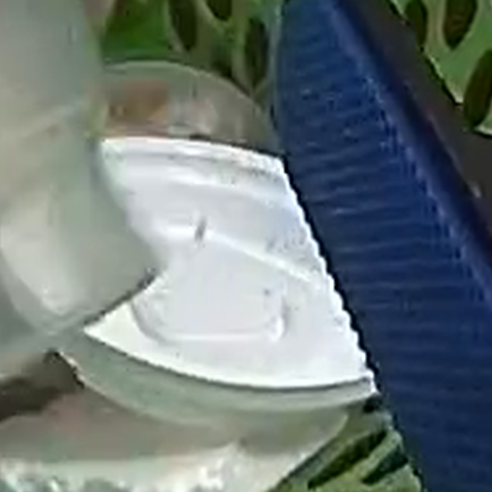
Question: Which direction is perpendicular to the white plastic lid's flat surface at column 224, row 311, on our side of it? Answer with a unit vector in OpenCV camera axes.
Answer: (0.39, -0.47, -0.79)

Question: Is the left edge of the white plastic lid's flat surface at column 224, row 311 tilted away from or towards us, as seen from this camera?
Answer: Towards us.

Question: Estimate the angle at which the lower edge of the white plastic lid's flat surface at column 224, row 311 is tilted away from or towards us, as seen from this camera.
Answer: 28° towards us.

